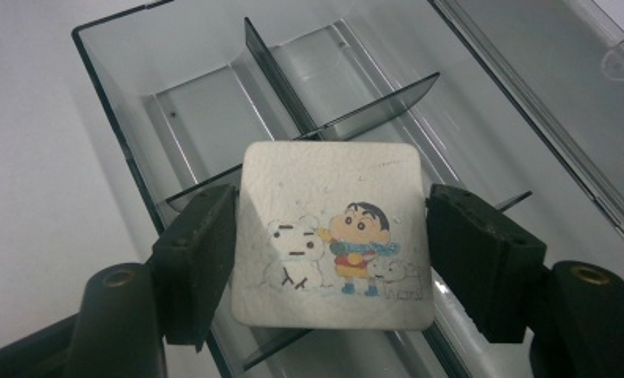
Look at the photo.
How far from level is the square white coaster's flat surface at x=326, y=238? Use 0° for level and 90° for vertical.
8°
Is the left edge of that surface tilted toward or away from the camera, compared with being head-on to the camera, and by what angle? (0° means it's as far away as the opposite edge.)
0°
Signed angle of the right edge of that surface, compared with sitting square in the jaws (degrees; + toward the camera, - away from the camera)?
4
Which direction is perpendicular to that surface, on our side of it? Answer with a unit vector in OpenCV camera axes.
[-0.04, -0.26, -0.97]
